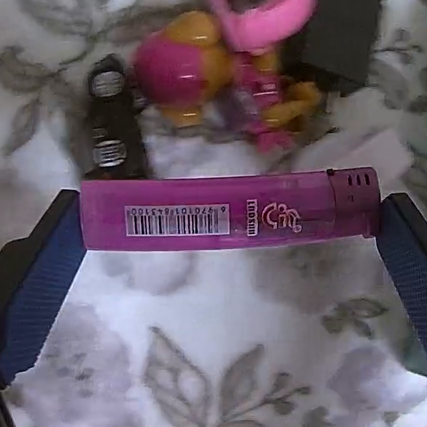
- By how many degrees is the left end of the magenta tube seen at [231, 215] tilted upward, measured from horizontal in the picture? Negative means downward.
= -4
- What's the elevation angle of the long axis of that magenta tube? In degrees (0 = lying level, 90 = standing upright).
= 8°
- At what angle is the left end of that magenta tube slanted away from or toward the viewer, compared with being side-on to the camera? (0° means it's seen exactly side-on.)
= toward the viewer by 5°
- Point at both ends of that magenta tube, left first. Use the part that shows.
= [80, 220] and [380, 199]
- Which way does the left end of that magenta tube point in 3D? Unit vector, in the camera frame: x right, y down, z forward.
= (-1.00, 0.06, -0.04)
